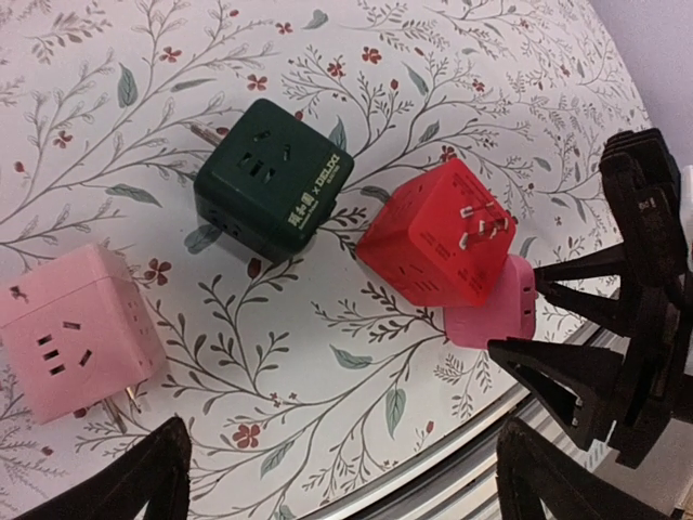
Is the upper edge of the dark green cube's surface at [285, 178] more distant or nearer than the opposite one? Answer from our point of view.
more distant
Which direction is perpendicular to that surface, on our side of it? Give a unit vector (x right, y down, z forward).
x=0.34, y=-0.12, z=-0.93
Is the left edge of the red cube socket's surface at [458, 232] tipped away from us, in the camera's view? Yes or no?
no
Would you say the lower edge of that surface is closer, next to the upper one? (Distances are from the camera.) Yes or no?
yes
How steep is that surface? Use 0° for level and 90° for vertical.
3°
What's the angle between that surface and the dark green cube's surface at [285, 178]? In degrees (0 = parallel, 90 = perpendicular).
4°
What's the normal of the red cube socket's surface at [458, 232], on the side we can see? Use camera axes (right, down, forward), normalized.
x=0.41, y=-0.11, z=-0.91
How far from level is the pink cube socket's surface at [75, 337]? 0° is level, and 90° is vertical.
2°
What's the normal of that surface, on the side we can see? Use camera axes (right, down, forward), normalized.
x=0.39, y=-0.12, z=-0.91
